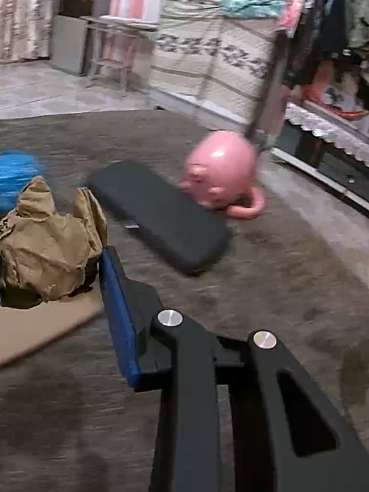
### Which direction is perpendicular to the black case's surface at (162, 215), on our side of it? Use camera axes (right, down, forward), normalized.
(0.32, -0.66, -0.68)

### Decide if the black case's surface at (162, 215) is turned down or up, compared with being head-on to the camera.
Up.

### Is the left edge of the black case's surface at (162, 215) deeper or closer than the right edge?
Closer.

